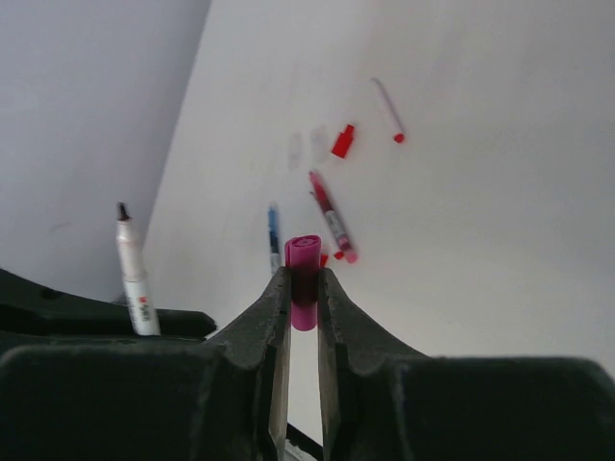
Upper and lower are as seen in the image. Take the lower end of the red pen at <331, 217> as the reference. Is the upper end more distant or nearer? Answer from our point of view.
More distant
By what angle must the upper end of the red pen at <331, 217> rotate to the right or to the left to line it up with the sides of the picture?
Turn it 26 degrees right
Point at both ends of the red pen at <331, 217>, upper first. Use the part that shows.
<310, 171> and <353, 262>
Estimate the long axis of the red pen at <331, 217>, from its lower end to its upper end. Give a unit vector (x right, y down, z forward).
x=-0.33, y=-0.78, z=0.54
